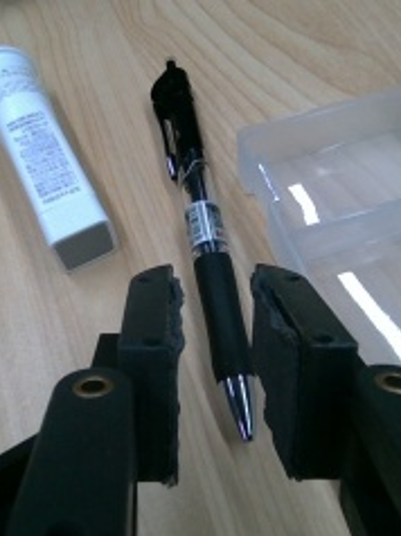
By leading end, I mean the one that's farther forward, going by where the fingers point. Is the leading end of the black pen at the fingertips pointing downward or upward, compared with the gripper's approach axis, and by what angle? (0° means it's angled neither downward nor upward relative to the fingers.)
up by 42°
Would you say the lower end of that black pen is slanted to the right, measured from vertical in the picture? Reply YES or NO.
YES
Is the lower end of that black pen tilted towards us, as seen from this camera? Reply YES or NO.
YES
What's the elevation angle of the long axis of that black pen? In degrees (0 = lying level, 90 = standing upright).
1°
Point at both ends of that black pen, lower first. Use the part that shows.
column 249, row 440 and column 166, row 60
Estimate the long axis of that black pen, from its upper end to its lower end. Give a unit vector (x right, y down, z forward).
[0.17, 0.85, -0.49]
